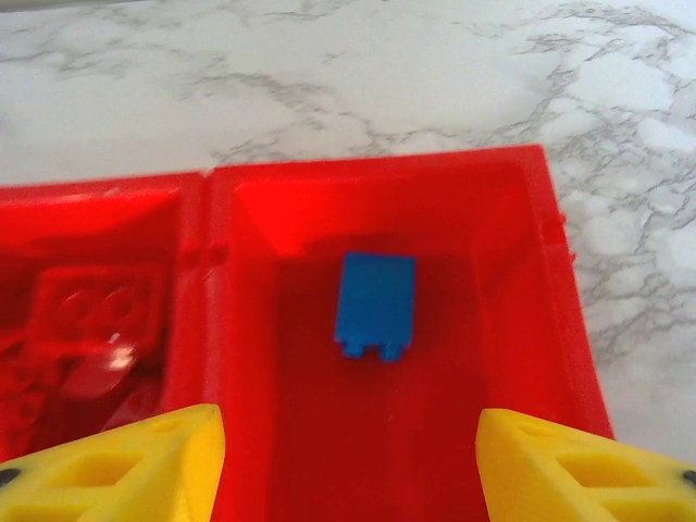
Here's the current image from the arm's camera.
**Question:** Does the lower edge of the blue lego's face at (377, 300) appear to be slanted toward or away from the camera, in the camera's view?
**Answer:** toward

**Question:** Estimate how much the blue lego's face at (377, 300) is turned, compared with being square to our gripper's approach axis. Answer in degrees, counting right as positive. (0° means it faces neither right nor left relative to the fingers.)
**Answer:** -3

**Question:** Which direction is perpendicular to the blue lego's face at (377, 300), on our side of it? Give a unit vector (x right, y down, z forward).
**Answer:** [-0.05, -0.31, -0.95]

